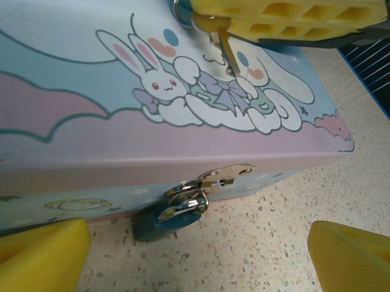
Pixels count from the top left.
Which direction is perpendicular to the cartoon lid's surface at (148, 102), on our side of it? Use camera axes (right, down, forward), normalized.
[0.51, -0.42, -0.75]
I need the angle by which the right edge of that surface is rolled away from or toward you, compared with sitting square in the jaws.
away by 32 degrees
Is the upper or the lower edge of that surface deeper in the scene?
upper
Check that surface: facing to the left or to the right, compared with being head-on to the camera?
right
